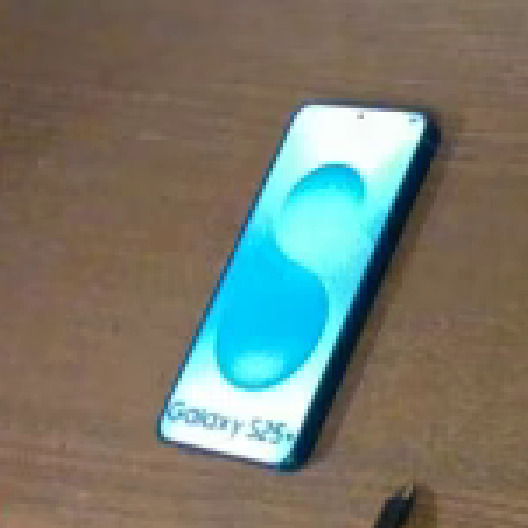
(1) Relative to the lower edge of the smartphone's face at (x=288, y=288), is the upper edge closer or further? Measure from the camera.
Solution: Further.
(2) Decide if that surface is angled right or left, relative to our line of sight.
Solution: Left.
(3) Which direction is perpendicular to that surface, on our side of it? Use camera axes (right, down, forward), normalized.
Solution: [-0.66, -0.44, -0.61]
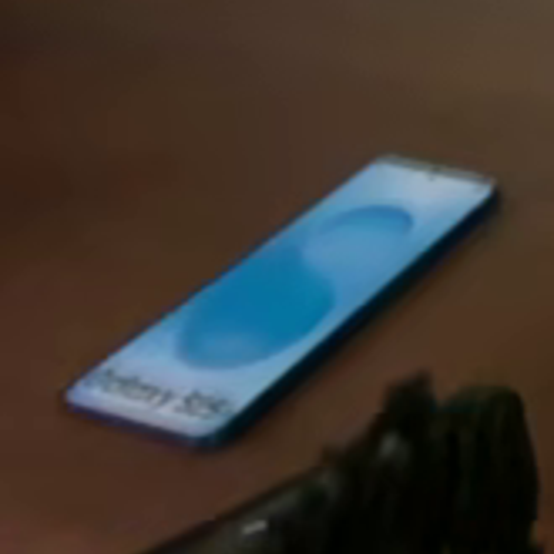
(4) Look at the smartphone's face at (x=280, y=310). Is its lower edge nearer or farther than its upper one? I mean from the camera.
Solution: Nearer.
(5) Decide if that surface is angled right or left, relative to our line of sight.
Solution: Left.
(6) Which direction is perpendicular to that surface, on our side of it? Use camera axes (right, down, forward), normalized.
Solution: [-0.33, -0.75, -0.57]
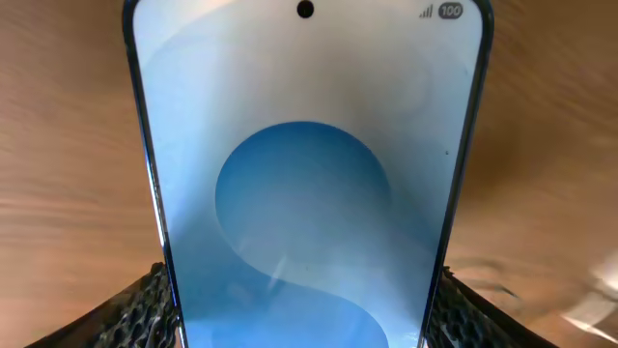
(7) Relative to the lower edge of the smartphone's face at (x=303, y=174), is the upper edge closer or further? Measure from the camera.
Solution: Closer.
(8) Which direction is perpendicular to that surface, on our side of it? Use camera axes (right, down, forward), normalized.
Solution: [-0.03, 0.36, -0.93]
